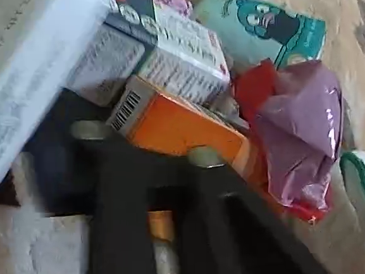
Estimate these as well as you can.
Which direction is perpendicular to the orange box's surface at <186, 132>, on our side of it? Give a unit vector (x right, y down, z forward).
[0.44, 0.34, -0.83]
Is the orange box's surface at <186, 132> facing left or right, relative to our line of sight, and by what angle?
29 degrees right
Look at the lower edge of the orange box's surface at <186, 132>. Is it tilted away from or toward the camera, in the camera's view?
Away
